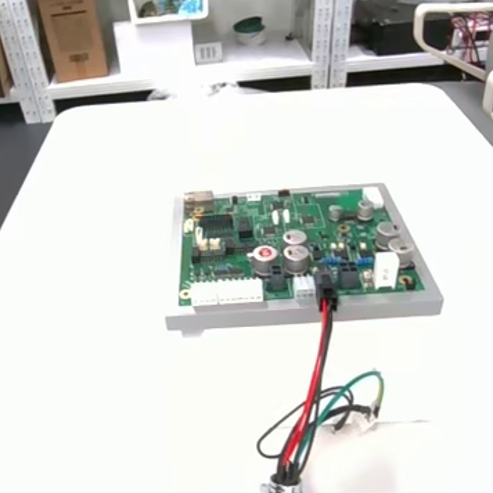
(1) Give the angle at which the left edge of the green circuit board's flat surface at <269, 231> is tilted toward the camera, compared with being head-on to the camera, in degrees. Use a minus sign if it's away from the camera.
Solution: 0
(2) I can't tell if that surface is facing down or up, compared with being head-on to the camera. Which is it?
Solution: up
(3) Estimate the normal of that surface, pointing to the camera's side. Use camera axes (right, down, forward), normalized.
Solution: [-0.03, -0.80, -0.60]
